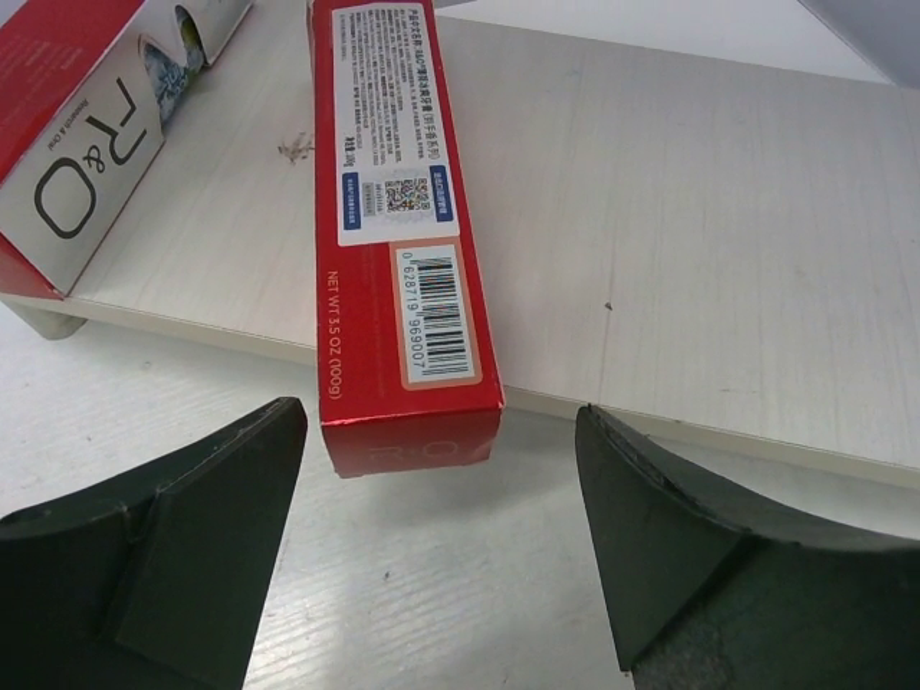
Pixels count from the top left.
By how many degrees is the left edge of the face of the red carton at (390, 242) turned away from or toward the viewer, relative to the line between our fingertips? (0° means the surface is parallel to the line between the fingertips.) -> 1° toward.
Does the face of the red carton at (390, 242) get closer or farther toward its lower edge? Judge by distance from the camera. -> Closer.
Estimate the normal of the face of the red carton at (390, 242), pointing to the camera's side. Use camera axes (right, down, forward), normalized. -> x=0.01, y=-0.49, z=-0.87
